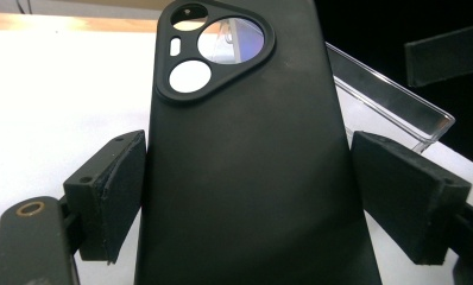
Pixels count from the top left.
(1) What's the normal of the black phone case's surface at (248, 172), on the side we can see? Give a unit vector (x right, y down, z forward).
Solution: [0.01, -0.33, -0.94]
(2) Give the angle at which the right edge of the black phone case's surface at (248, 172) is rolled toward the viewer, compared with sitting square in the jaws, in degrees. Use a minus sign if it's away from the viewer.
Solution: 3
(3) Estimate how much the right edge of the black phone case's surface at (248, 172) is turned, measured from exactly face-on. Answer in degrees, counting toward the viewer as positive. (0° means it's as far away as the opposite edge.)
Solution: -3
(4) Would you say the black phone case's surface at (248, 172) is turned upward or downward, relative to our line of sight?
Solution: Upward.
